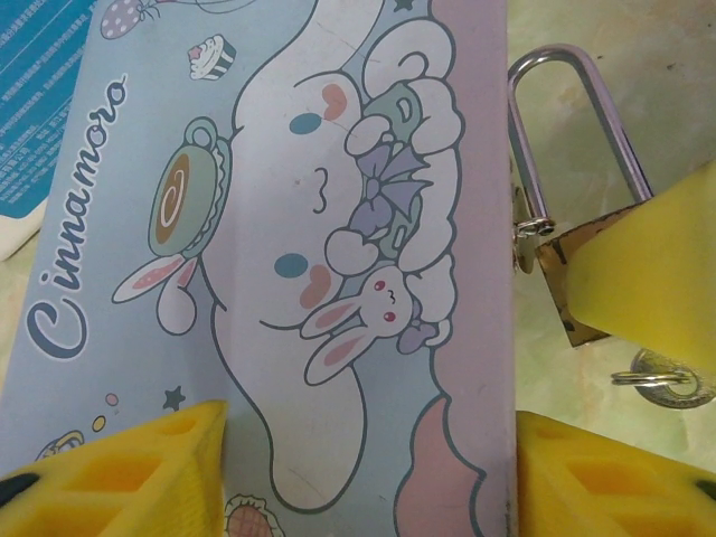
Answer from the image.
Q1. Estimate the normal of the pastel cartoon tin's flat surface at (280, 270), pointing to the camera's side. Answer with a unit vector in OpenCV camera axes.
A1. (-0.37, -0.20, -0.91)

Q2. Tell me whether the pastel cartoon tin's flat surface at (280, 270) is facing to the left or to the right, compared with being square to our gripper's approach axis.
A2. to the left

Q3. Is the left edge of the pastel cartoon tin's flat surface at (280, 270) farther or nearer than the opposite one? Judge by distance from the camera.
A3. farther

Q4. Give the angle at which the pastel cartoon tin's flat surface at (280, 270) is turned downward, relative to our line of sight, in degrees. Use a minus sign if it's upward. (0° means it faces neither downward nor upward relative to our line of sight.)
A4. -13

